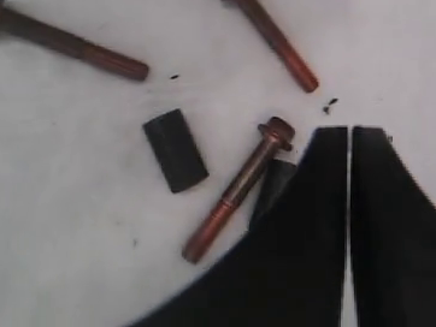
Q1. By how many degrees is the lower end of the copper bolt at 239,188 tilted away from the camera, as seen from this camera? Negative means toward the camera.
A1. -5

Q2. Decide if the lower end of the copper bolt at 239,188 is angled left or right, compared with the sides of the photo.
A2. Left

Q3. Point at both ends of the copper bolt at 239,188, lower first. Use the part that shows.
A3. 187,261 and 286,122

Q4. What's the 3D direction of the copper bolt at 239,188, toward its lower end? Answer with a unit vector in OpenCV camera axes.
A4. (-0.59, 0.80, -0.10)

